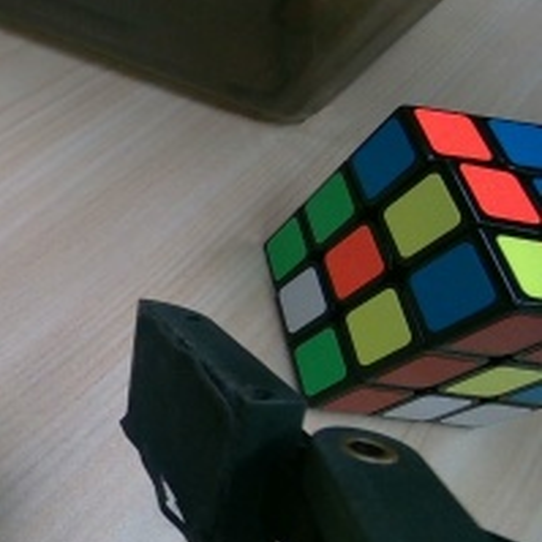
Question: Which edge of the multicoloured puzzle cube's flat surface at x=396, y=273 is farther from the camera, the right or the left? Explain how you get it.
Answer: Normal (right, down, forward): [-0.77, -0.10, -0.63]
Result: left

